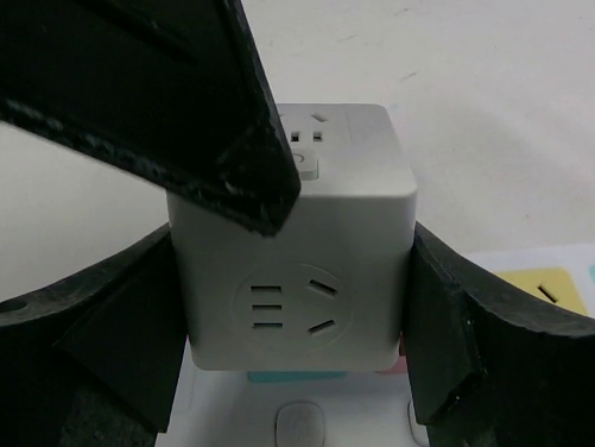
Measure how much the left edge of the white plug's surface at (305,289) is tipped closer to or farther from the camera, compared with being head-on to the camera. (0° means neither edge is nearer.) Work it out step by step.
Normal (right, down, forward): [-0.04, 0.54, -0.84]
Result: farther by 2 degrees
